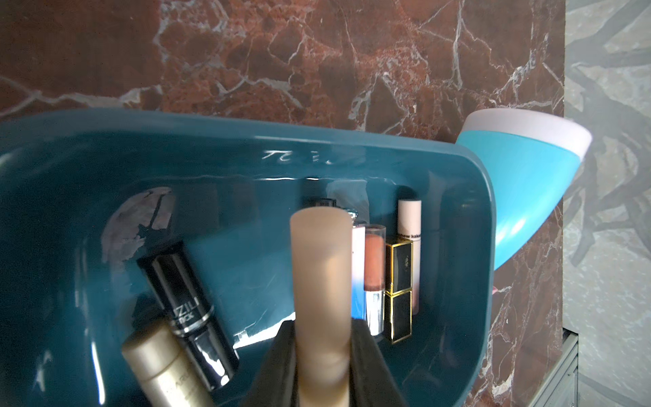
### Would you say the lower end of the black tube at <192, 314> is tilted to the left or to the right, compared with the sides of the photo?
right

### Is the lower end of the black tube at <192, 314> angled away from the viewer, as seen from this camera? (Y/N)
Y

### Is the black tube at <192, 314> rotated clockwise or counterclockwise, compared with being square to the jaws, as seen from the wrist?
CCW

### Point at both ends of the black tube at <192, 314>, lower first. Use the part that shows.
<226, 383> and <160, 249>

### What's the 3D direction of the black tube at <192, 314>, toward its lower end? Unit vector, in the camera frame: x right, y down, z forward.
[0.27, 0.92, 0.27]

